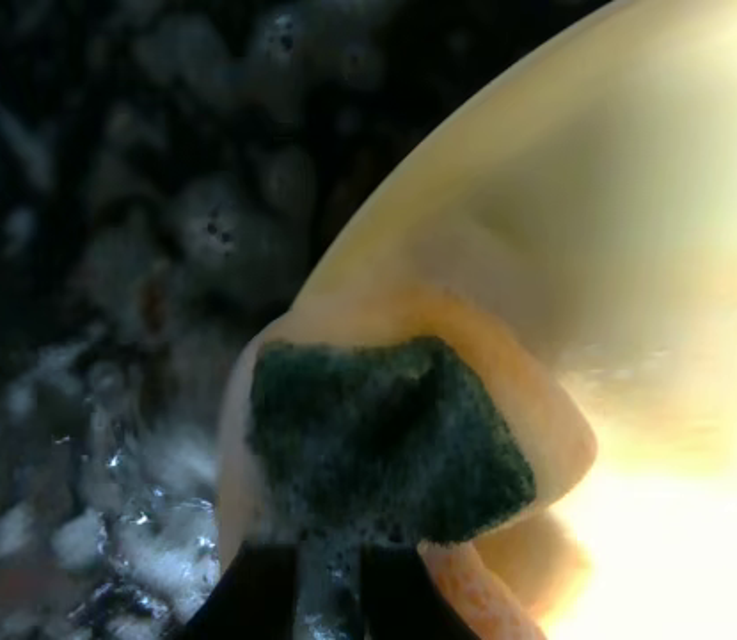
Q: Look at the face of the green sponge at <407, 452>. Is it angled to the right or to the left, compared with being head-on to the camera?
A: to the right
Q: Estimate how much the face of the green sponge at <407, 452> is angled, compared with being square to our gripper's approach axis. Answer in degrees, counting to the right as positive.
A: 11
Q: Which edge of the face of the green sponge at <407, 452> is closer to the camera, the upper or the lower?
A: the upper edge
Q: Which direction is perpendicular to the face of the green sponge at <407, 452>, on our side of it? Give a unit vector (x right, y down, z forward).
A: [0.25, 0.07, -0.96]
